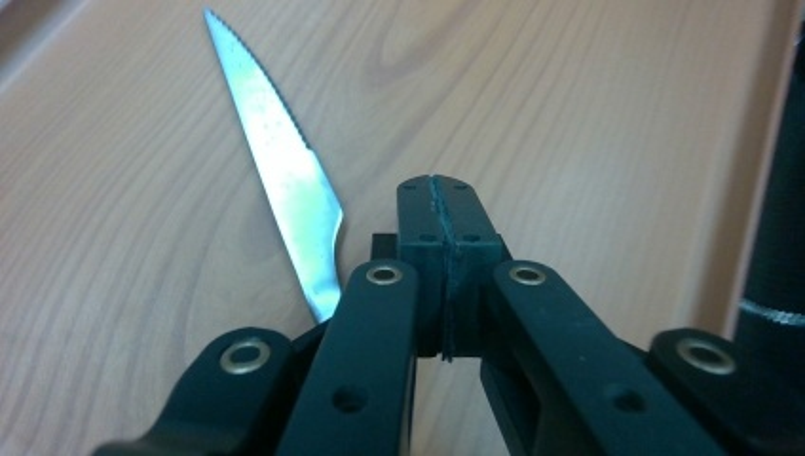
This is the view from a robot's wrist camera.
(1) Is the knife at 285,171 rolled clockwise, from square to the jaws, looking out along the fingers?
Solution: No.
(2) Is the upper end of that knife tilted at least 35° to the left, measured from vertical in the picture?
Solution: No.
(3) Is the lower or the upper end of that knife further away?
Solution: Upper.
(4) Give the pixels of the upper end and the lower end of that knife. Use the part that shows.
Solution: 221,6 and 340,313
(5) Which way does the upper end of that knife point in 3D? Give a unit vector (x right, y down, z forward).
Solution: [-0.40, -0.88, 0.25]
